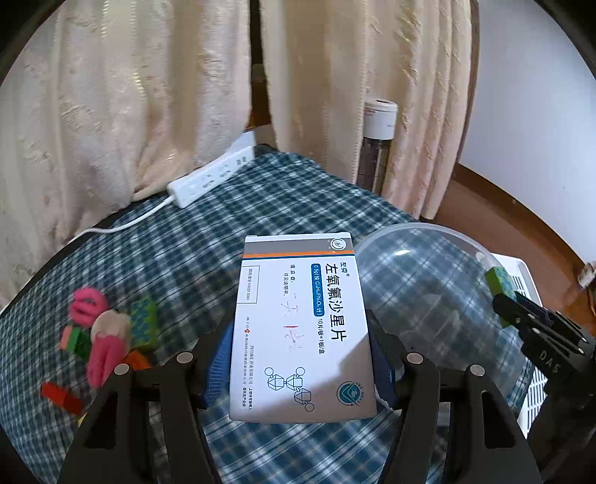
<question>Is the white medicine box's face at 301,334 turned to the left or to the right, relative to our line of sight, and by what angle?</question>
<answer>1 degree to the right</answer>
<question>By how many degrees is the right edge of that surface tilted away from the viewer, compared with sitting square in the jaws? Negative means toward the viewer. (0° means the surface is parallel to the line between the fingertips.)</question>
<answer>0</answer>
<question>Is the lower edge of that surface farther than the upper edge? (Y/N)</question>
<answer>N</answer>
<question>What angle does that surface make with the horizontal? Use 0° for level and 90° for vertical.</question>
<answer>8 degrees</answer>
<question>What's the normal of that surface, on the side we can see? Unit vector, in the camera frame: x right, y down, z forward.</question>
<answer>x=0.01, y=-0.60, z=-0.80</answer>
